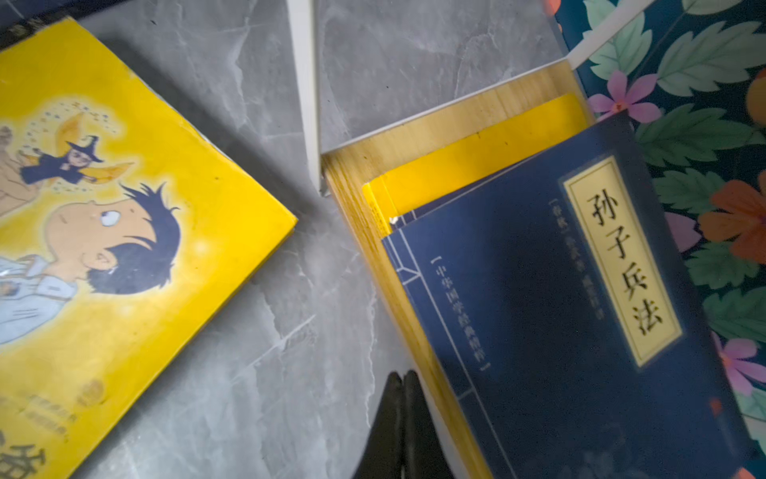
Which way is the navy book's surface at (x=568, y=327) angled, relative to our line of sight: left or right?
right
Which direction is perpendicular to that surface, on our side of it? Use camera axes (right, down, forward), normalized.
(0.13, -0.01, -0.99)
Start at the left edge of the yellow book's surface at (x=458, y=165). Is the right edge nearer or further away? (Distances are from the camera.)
further away
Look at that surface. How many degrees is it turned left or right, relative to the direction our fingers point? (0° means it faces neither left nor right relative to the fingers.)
right by 18 degrees
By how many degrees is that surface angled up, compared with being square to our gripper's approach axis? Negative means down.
32
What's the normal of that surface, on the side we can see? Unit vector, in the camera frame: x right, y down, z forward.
(0.21, -0.06, -0.98)
